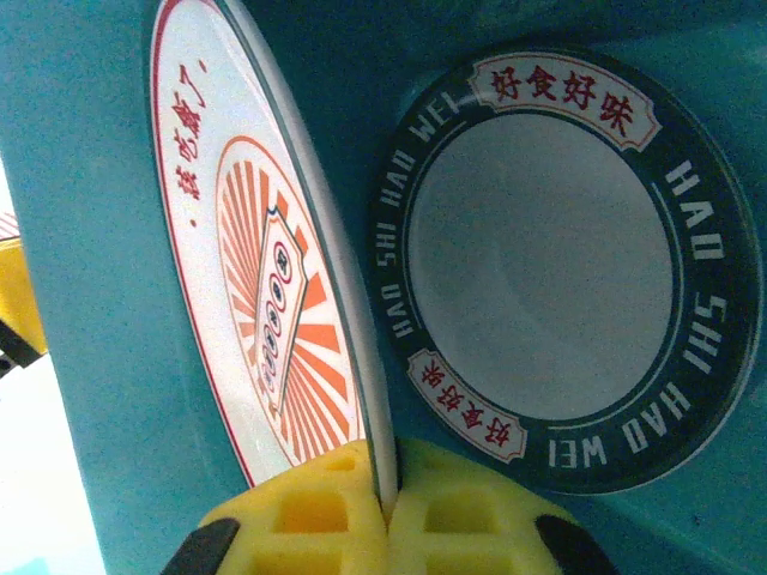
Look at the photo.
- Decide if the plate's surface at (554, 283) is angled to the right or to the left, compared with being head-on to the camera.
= to the left
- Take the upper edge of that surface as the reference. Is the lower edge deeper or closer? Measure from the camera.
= deeper
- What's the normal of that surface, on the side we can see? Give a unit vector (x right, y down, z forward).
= (-0.79, 0.20, -0.58)
